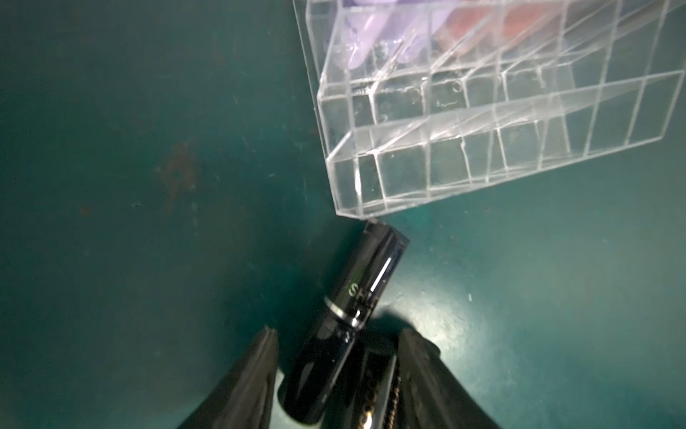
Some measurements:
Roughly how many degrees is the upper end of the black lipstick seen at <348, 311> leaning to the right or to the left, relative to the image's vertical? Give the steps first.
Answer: Ends: upper <390, 226>; lower <293, 418>
Result: 27 degrees right.
